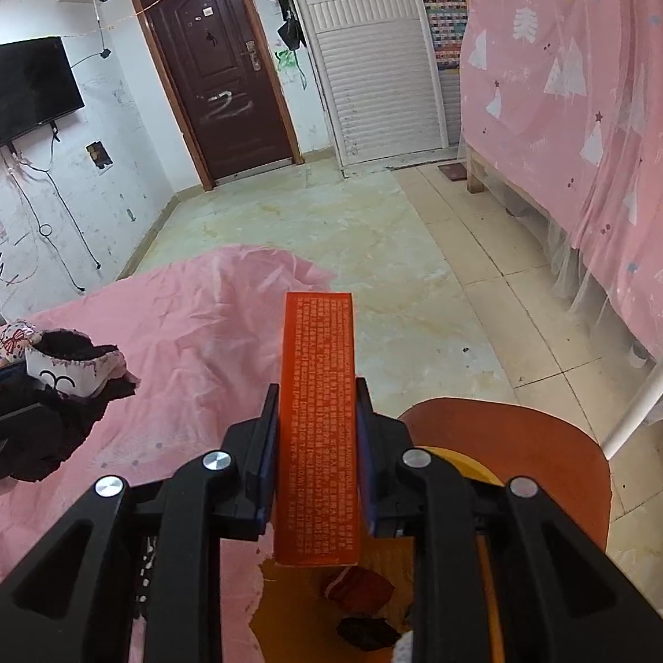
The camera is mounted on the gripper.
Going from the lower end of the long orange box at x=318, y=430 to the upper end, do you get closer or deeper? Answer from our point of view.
deeper
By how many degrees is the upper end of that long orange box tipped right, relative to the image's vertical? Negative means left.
2
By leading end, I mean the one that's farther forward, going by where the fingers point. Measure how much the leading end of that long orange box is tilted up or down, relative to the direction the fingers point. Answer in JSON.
{"direction": "up", "degrees": 44}
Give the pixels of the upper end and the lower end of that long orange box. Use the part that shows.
x=321, y=292 and x=314, y=566
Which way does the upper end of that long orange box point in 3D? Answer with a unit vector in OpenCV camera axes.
x=0.01, y=-0.89, z=0.46
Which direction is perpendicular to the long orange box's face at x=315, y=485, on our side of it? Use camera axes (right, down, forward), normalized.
x=0.06, y=-0.43, z=-0.90
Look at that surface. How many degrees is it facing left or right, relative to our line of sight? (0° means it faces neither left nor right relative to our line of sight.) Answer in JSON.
{"direction": "right", "degrees": 1}
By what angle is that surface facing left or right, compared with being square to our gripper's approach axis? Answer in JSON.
{"direction": "right", "degrees": 1}
